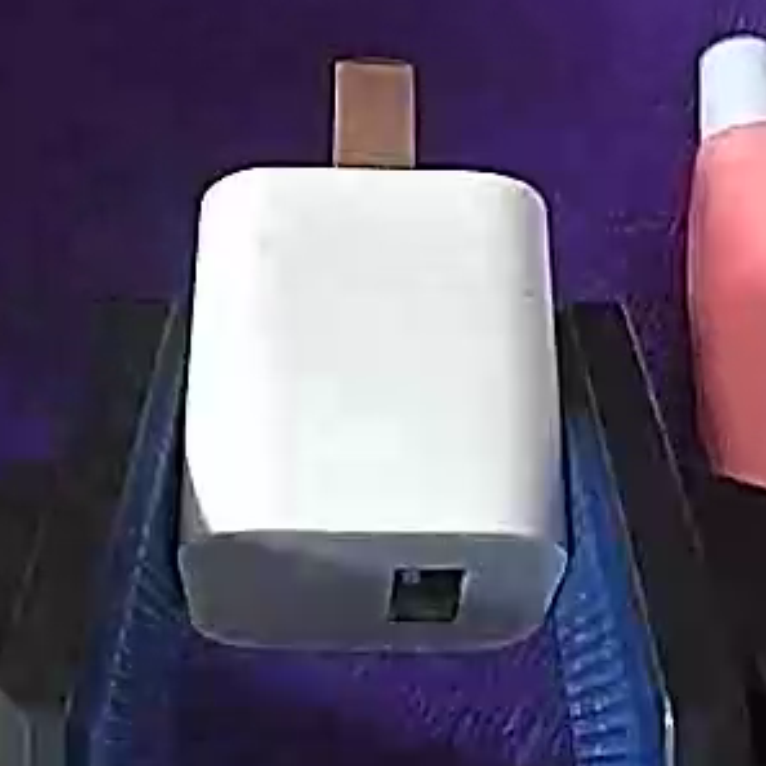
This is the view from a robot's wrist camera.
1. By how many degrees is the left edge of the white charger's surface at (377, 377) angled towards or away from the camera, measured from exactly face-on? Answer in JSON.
{"direction": "away", "degrees": 5}
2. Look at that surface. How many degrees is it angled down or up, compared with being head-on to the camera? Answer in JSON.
{"direction": "up", "degrees": 22}
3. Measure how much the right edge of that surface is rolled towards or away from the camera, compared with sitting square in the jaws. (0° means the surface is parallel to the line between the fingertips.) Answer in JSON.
{"direction": "towards", "degrees": 5}
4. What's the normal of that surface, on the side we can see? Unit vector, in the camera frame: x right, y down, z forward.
(-0.08, -0.36, -0.93)
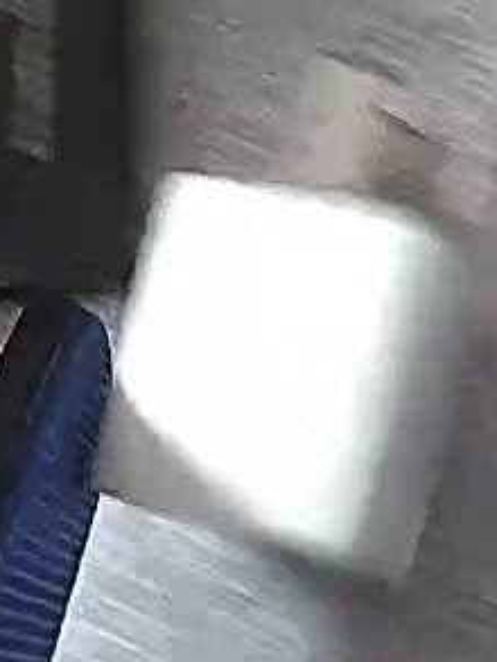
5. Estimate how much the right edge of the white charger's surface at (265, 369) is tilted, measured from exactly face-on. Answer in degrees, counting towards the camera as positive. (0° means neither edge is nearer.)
17
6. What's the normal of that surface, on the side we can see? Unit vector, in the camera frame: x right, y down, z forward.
(-0.29, -0.19, -0.94)
